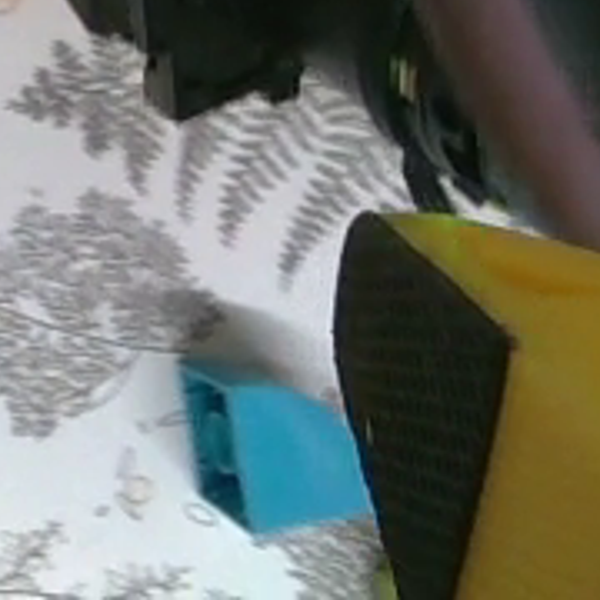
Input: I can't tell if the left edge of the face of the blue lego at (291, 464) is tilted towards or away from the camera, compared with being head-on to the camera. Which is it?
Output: towards the camera
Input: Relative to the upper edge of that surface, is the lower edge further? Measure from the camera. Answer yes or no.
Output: yes
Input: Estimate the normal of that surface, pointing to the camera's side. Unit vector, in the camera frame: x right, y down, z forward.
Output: [0.43, 0.11, -0.90]
